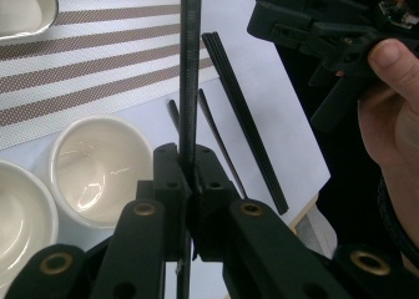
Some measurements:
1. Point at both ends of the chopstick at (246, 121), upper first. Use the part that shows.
(208, 31) and (284, 213)
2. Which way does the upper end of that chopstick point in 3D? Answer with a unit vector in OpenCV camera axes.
x=-0.39, y=-0.91, z=-0.13
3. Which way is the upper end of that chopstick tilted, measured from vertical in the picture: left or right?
left
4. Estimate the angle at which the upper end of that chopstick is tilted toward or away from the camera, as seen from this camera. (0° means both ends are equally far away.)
6 degrees toward the camera
